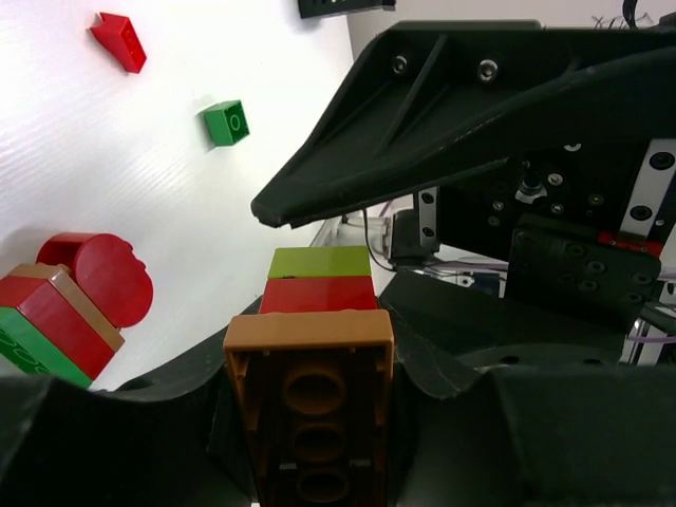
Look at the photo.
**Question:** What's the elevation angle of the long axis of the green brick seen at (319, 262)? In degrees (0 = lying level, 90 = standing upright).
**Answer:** 72 deg

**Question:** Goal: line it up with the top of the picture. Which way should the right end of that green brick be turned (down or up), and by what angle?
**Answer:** turn it down by 1 deg

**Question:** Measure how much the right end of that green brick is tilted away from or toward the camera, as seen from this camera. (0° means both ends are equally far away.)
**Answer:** toward by 6 deg

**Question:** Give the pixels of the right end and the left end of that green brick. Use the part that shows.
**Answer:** (369, 261) and (268, 263)

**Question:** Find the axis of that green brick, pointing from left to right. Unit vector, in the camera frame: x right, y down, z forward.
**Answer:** x=1.00, y=-0.02, z=-0.05

